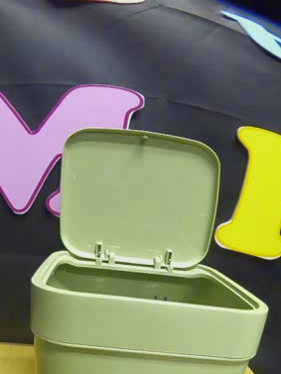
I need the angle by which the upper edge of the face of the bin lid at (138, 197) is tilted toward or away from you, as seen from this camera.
2° toward
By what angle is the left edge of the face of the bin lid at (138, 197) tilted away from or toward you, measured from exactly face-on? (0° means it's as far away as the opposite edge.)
7° toward
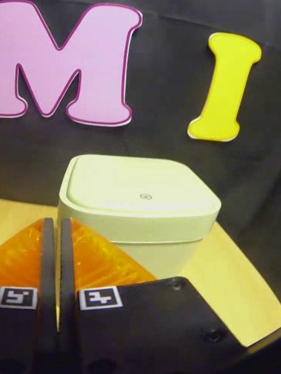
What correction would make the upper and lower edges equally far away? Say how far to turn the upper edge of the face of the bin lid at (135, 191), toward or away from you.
turn it 63° toward me
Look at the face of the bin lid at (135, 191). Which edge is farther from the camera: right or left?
right
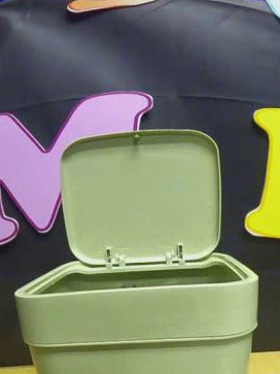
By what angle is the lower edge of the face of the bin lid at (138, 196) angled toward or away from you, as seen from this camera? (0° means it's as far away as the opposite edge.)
1° toward
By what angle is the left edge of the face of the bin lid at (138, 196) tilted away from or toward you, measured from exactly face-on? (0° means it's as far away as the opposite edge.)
4° away
